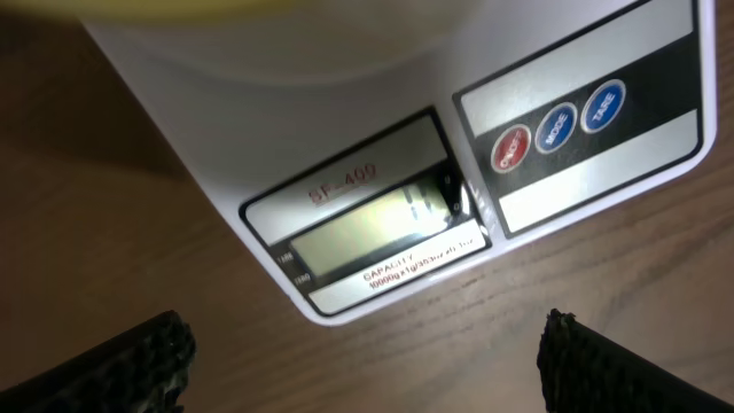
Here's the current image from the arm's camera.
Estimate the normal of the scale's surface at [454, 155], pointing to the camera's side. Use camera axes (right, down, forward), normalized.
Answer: x=0.06, y=0.45, z=-0.89
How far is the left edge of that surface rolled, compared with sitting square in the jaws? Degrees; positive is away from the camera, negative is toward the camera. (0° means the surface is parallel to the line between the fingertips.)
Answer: -4
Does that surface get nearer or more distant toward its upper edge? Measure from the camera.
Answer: nearer
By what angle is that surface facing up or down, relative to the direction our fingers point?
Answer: down by 1 degree
